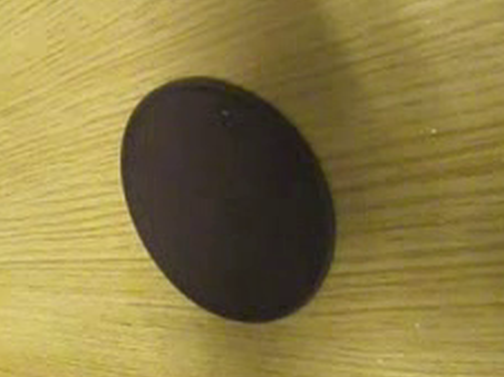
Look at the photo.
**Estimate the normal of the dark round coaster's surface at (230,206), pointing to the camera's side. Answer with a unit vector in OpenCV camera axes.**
x=-0.54, y=0.29, z=-0.79

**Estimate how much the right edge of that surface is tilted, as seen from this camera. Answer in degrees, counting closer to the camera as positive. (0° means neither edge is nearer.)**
36

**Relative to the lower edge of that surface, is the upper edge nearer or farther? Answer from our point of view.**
Nearer.

